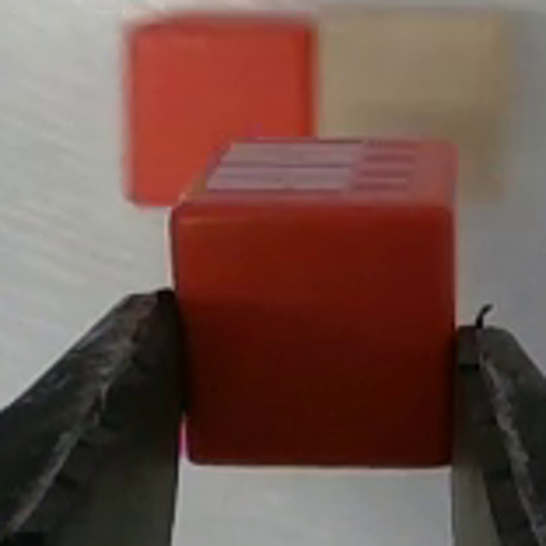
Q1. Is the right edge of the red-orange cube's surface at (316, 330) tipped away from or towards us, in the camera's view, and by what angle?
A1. Towards us by 3°.

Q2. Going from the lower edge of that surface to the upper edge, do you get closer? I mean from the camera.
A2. Yes.

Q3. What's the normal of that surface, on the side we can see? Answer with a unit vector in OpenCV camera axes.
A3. [-0.09, 0.29, -0.95]

